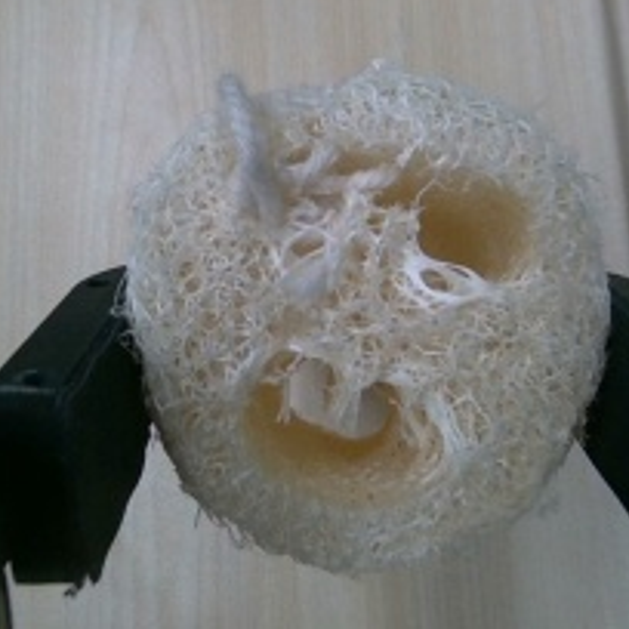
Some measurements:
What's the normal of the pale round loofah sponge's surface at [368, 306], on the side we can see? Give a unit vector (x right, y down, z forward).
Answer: (0.02, 0.05, -1.00)
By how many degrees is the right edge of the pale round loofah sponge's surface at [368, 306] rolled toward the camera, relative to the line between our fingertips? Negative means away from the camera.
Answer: 1
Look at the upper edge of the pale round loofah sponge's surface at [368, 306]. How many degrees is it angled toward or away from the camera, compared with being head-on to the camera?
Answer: 2° toward
